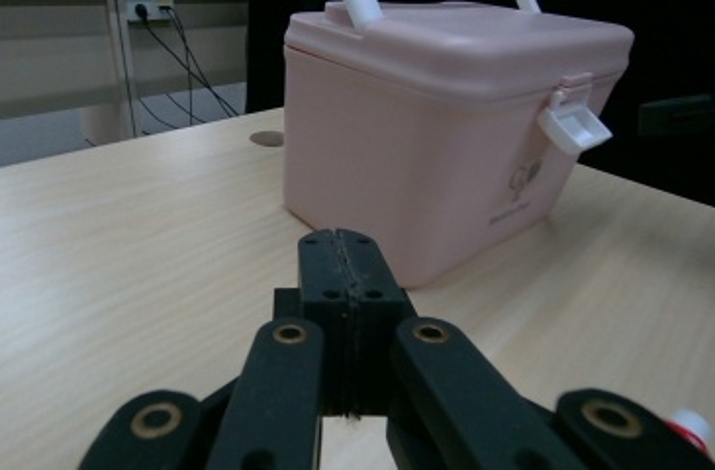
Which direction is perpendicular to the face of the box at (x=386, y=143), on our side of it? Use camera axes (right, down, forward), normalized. (-0.66, 0.35, -0.67)
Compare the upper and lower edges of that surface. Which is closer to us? upper
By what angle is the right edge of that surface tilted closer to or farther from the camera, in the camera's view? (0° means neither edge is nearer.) 39 degrees closer
